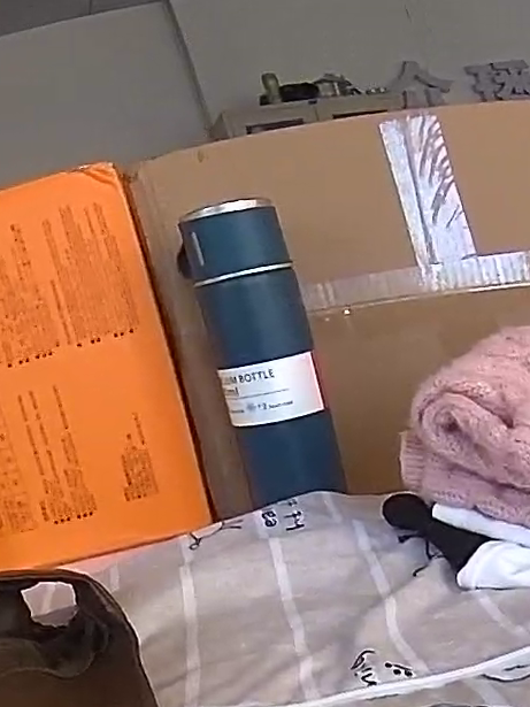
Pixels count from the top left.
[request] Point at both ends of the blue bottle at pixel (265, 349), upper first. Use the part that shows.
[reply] (224, 202) and (301, 497)
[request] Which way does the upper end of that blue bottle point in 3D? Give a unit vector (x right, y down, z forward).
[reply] [-0.23, -0.97, -0.05]
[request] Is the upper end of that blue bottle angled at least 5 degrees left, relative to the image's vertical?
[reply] yep
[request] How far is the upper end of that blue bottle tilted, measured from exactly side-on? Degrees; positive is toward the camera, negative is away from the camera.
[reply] 3
